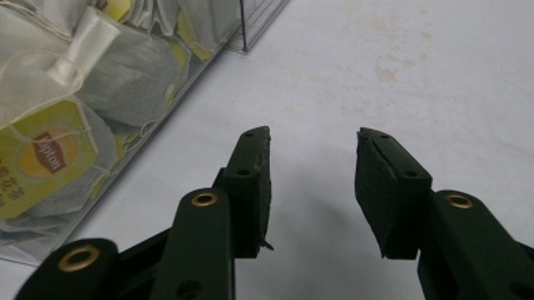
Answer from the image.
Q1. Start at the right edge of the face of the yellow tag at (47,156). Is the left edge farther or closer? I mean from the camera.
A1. Closer

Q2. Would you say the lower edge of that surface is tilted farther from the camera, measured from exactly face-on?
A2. Yep

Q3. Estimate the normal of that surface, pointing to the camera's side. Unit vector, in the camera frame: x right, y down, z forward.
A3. [0.88, 0.37, -0.30]

